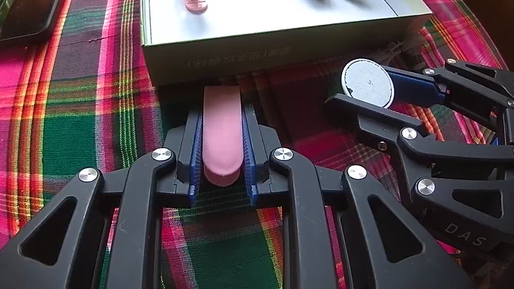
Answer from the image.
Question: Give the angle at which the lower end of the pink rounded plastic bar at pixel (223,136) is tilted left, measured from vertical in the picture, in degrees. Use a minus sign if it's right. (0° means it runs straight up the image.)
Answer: 1

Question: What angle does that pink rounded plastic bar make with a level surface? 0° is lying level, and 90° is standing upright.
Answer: 6°.

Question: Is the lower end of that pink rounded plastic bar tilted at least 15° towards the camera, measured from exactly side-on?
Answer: Yes.

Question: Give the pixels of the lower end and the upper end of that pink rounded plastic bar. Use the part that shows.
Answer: (222,186) and (224,85)

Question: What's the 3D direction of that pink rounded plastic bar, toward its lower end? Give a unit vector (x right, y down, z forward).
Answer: x=0.06, y=0.93, z=-0.38

